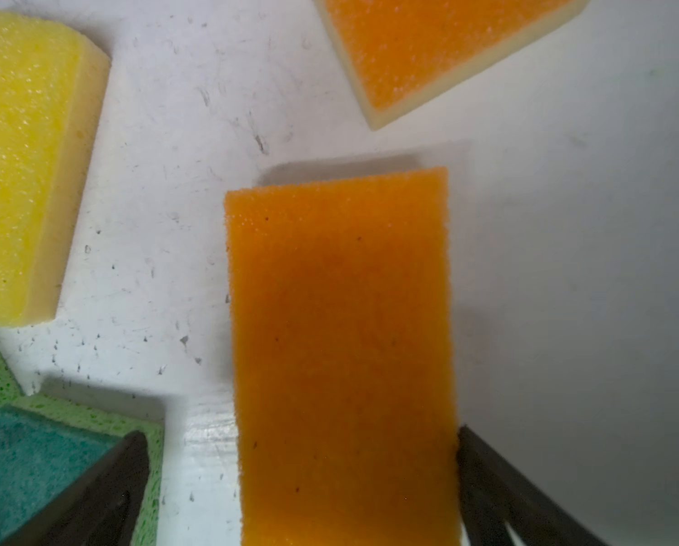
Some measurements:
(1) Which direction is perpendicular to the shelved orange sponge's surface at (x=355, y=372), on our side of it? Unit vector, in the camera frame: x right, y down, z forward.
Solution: (-0.04, -0.03, -1.00)
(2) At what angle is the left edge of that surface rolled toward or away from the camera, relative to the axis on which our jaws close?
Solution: 11 deg away from the camera
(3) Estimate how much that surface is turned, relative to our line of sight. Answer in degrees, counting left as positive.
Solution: 0
